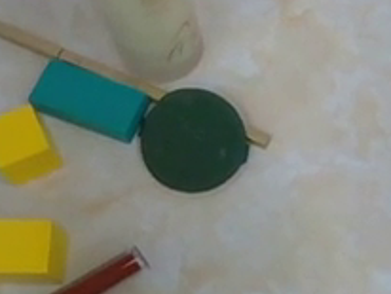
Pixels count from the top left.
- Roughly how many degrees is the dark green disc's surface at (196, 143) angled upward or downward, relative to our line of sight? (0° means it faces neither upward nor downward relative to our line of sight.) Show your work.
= Normal (right, down, forward): [-0.21, -0.17, -0.96]
Result: 10 deg up
